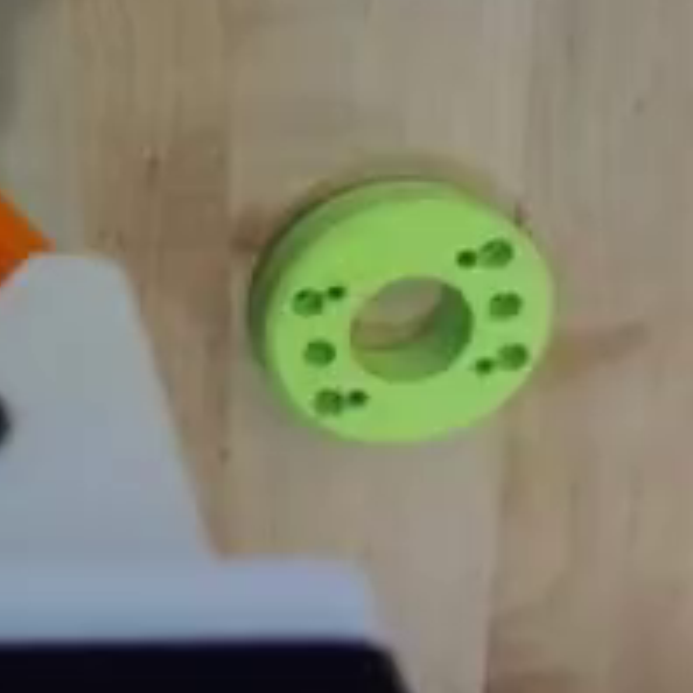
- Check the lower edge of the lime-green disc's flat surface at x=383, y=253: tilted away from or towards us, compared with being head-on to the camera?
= Away
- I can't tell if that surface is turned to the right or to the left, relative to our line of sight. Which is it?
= Right
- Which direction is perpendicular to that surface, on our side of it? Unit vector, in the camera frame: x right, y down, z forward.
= (0.34, 0.50, -0.80)
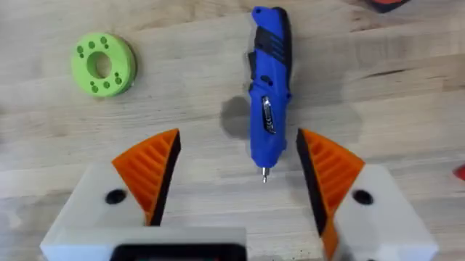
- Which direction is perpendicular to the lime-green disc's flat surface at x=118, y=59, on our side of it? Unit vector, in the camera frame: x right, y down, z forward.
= (-0.14, 0.18, -0.97)
